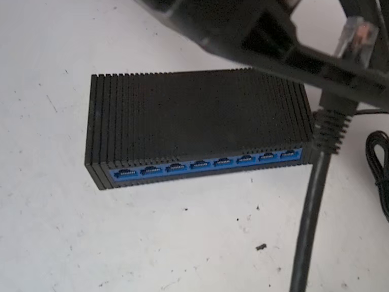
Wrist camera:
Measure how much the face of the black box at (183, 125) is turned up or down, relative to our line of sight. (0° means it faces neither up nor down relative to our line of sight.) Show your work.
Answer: Normal (right, down, forward): [-0.10, -0.55, -0.83]
Result: 37 deg up
